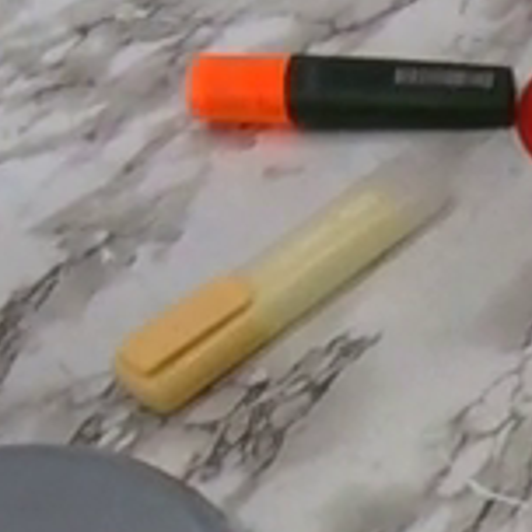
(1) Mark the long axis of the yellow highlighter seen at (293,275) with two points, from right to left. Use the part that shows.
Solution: (452,168) and (125,388)
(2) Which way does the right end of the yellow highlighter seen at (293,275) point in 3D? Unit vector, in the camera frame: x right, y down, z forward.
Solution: (0.76, -0.56, 0.32)
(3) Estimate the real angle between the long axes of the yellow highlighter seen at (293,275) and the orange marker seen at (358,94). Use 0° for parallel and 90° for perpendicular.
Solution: 50 degrees
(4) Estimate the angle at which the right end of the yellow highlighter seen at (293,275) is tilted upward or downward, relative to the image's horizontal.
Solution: 34 degrees upward
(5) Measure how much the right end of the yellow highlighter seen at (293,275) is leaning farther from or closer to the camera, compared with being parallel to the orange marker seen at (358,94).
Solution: 38 degrees farther from the camera
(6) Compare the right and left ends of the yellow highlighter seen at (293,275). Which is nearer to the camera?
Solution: the left end
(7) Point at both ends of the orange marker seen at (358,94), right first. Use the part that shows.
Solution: (516,97) and (187,90)
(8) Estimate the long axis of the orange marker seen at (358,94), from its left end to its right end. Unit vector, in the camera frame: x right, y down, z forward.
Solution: (0.94, -0.06, -0.33)
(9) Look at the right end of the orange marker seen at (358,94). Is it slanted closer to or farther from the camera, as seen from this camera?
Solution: closer to the camera
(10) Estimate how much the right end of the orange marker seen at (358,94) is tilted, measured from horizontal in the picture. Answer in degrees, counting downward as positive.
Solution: 1
